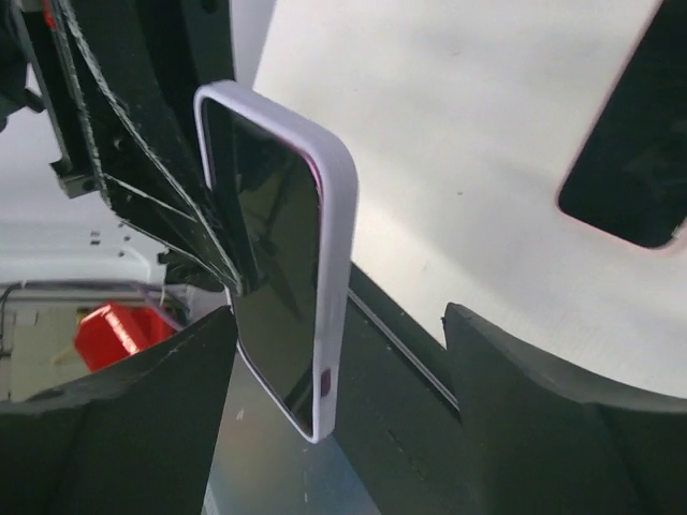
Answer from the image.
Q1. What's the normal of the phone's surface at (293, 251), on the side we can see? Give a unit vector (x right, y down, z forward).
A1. (-0.74, 0.38, -0.55)

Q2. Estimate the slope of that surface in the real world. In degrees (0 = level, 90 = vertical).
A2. 27°.

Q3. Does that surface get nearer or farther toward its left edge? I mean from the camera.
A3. Farther.

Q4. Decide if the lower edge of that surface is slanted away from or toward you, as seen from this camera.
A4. Away from me.

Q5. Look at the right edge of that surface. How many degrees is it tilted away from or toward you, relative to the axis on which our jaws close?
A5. Toward me by 48°.

